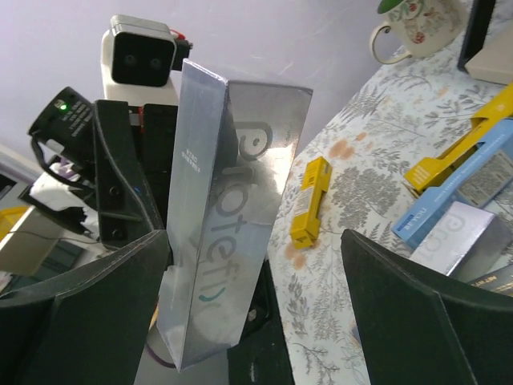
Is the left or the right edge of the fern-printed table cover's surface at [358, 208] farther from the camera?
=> left
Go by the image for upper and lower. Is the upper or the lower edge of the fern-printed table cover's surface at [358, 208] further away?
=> upper
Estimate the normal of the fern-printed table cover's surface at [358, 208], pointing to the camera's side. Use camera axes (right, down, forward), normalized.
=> [-0.75, -0.55, -0.37]
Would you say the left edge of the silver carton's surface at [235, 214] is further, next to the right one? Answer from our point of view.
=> no
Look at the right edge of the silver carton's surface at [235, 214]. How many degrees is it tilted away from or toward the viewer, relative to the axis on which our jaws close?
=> away by 25 degrees
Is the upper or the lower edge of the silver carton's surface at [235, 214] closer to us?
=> upper
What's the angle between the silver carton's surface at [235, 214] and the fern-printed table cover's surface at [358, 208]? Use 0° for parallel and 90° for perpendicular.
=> 72 degrees
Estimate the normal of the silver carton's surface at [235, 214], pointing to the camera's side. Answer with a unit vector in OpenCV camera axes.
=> [0.42, 0.51, -0.75]
